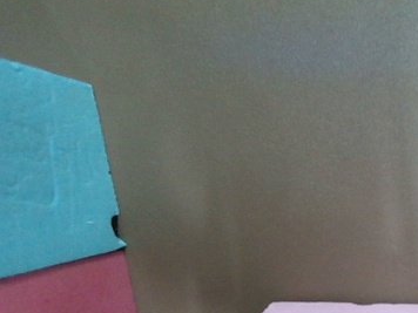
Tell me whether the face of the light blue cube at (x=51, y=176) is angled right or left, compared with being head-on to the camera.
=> Right
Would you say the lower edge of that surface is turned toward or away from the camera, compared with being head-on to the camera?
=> Toward
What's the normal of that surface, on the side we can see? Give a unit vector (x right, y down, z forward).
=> [0.91, -0.14, -0.39]
